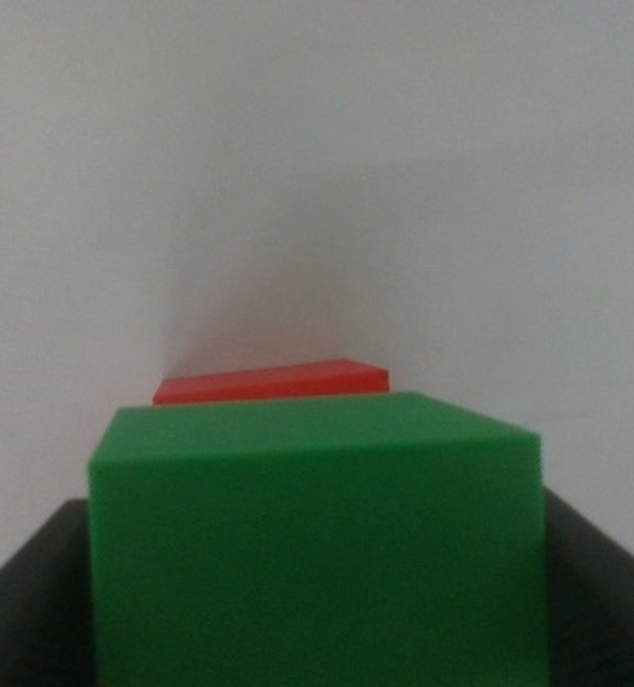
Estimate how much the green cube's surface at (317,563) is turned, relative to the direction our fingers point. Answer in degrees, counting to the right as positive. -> 8
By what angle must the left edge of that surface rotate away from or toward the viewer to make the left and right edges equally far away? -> Turn it away from the viewer by 9°
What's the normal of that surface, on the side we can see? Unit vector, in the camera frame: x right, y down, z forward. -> x=0.16, y=-0.08, z=-0.98
